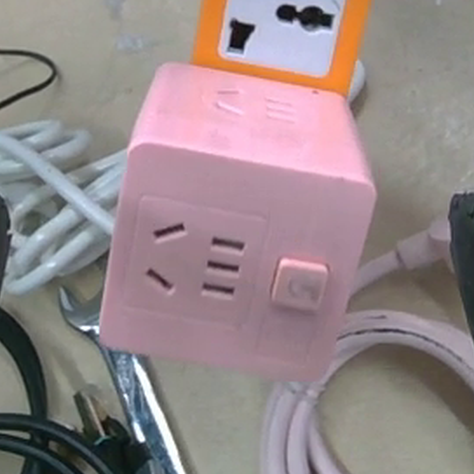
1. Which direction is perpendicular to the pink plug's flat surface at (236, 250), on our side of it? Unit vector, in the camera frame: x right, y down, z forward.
[-0.06, 0.46, -0.89]
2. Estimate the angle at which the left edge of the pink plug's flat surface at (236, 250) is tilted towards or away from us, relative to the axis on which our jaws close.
3 degrees away.
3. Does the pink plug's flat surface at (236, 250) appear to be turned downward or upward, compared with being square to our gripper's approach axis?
Up.
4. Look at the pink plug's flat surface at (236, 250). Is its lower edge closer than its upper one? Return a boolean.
False
